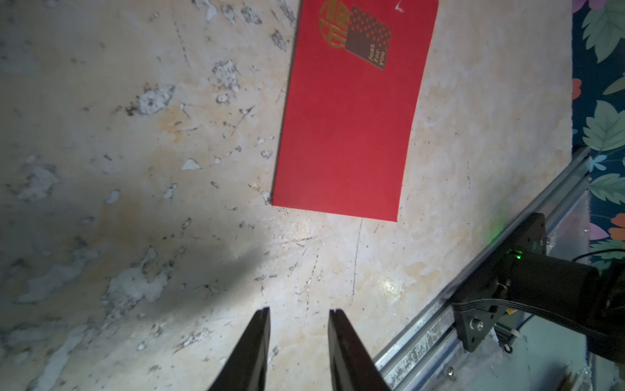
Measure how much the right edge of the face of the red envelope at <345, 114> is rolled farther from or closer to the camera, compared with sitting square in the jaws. Farther by 27 deg.
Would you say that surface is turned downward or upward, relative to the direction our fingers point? Up.
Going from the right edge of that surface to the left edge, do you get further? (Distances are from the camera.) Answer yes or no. No.
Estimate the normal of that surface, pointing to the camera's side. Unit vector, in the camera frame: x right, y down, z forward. [0.48, 0.09, -0.87]
